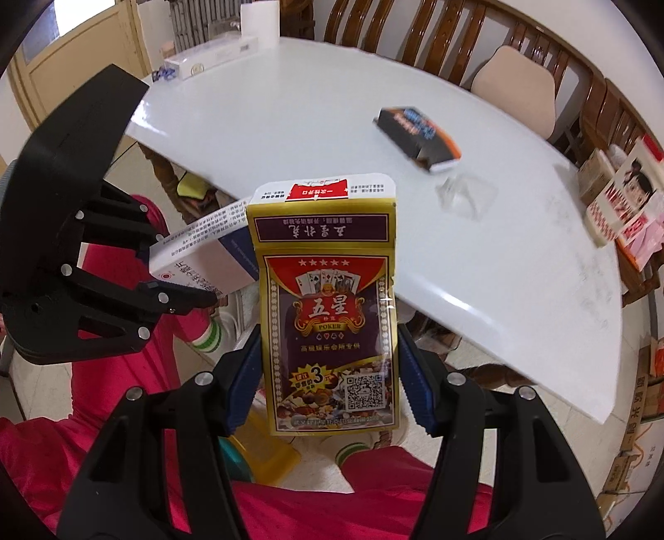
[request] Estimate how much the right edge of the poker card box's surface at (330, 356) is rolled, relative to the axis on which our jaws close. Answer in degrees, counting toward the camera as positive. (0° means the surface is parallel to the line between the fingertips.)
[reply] 2
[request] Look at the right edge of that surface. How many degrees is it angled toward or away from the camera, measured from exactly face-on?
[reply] toward the camera by 2°
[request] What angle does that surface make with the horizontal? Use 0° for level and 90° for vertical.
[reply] 13°
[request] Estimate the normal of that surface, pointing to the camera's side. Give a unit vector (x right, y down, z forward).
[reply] (-0.02, -0.22, -0.97)
